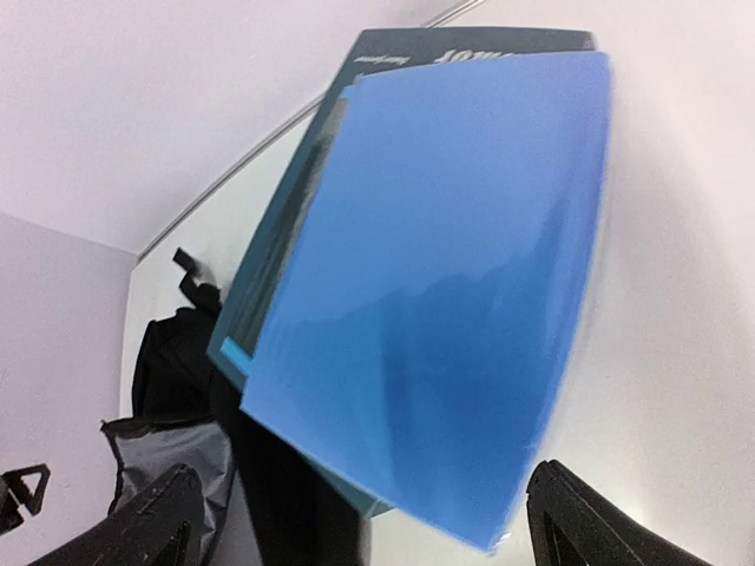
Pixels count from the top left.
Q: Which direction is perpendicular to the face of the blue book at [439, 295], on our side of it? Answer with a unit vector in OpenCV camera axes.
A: (-0.55, -0.28, -0.78)
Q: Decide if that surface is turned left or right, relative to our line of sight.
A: Left
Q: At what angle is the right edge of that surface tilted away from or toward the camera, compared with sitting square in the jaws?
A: Toward the camera by 35°
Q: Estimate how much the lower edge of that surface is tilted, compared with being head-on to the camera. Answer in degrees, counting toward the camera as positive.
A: 17
